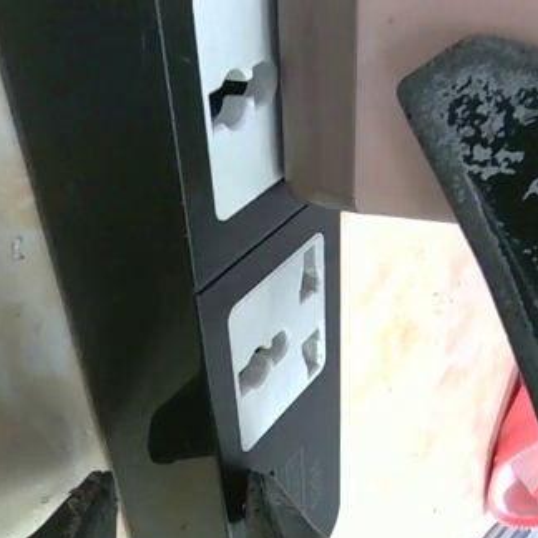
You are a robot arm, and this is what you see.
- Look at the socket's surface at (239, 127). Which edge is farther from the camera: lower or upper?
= the lower edge
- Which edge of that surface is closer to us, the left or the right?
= the left edge
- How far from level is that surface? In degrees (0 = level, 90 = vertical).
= 2°
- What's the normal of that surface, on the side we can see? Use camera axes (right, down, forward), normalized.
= x=0.80, y=0.22, z=-0.55
